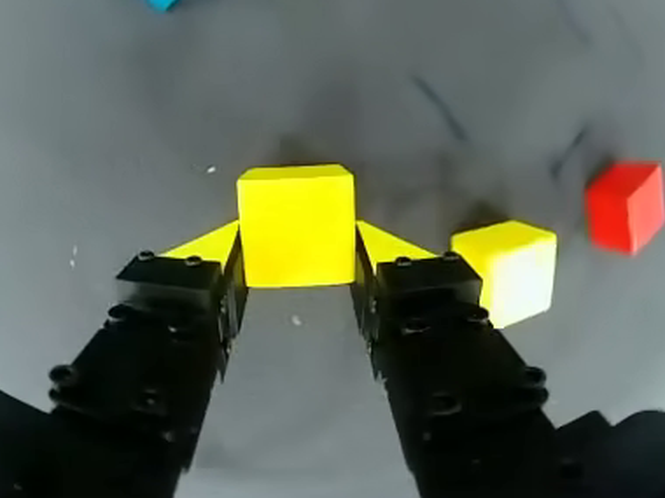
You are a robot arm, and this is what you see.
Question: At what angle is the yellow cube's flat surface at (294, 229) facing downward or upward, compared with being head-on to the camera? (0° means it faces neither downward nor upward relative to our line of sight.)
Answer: down by 18°

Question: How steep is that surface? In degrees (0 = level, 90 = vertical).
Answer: 3°

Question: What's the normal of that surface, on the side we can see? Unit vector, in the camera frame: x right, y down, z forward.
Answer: (0.12, 0.36, -0.92)

